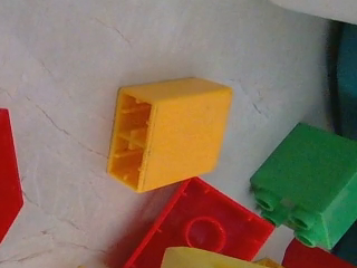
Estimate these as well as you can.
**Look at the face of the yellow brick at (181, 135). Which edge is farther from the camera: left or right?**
The right edge

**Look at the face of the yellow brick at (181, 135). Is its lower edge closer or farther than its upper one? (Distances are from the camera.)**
Farther

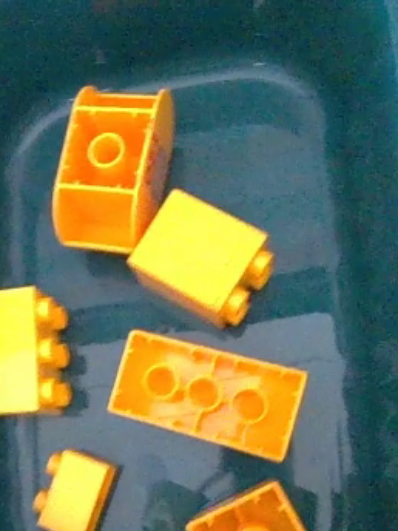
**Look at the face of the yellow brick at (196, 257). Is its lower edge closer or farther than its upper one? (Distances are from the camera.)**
Closer

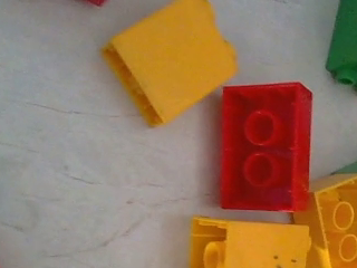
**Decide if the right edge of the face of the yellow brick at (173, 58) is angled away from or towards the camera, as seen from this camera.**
Away from the camera

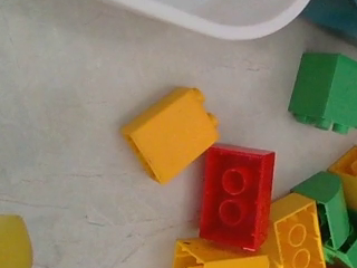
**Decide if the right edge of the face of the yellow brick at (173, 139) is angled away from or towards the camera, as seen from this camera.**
Away from the camera

